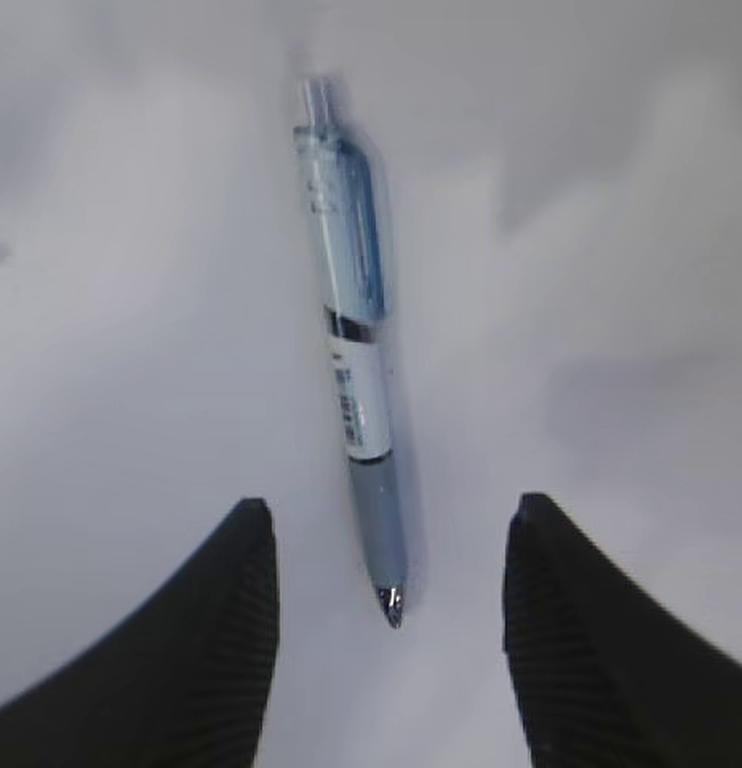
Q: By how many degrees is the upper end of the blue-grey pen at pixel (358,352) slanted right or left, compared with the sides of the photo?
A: 7 deg left
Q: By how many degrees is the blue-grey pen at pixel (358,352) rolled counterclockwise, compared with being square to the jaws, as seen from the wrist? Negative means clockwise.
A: 6
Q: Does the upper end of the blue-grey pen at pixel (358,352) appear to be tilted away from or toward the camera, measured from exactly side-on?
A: toward
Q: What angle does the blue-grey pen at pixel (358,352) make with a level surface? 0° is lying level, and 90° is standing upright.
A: 2 deg
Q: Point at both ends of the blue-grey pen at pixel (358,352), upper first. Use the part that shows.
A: (324,76) and (391,627)
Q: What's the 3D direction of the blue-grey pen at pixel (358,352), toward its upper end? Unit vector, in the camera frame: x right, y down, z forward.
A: [-0.11, -0.94, -0.31]
